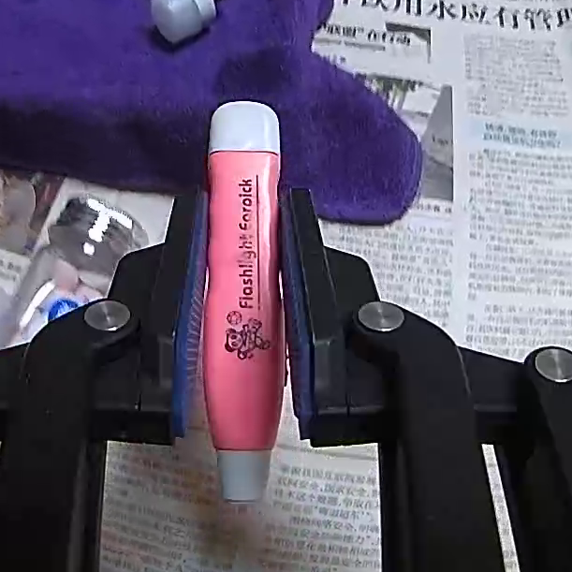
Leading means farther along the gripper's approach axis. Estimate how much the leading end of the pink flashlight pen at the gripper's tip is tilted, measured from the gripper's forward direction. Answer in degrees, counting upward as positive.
42
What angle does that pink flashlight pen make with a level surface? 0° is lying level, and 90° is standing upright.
11 degrees.
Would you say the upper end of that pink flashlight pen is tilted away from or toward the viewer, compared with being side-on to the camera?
Away from the viewer.
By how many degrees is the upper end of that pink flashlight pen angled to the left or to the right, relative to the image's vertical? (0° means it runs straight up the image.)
0 degrees.
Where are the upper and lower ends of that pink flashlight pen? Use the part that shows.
x=241, y=101 and x=243, y=501
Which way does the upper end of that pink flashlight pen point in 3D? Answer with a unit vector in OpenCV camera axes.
[-0.03, -0.98, 0.18]
